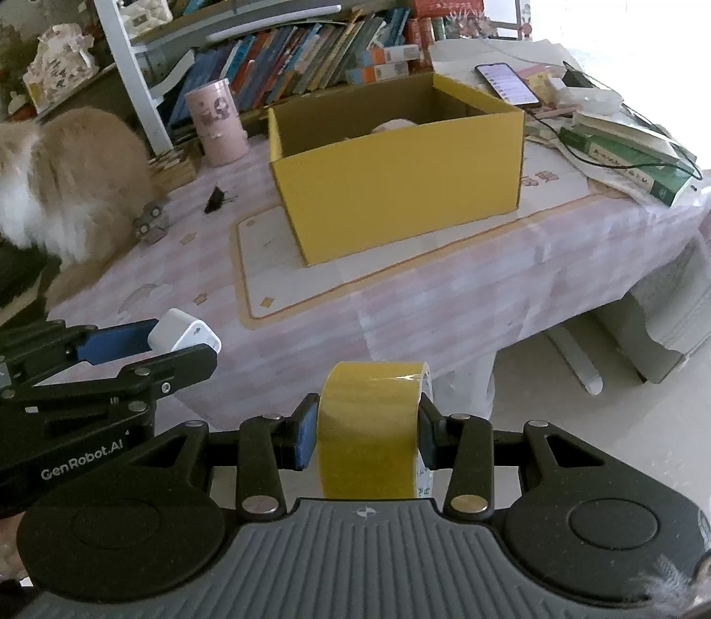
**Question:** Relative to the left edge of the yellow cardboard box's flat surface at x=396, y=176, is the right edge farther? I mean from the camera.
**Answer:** yes

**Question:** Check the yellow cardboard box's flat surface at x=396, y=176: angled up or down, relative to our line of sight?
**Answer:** down

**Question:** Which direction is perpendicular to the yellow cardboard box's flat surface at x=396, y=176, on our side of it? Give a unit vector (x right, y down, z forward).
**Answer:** [0.23, 0.71, -0.67]

